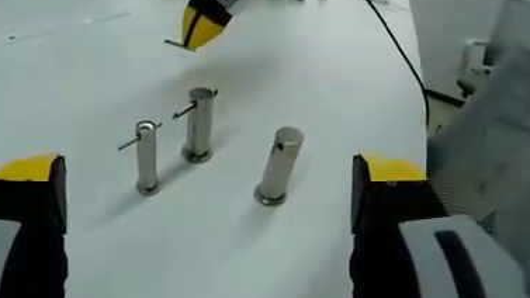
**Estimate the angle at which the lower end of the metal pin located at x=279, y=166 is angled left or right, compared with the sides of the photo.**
20 degrees left

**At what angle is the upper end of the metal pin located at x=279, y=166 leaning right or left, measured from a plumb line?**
0 degrees

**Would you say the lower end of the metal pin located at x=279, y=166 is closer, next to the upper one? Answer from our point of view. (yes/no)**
No

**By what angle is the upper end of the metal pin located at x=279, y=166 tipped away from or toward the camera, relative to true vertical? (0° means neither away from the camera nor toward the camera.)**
2 degrees toward

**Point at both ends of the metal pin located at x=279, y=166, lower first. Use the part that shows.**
x=265, y=205 and x=292, y=127

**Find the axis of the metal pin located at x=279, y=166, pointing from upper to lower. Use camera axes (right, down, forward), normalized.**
[-0.19, 0.72, 0.67]

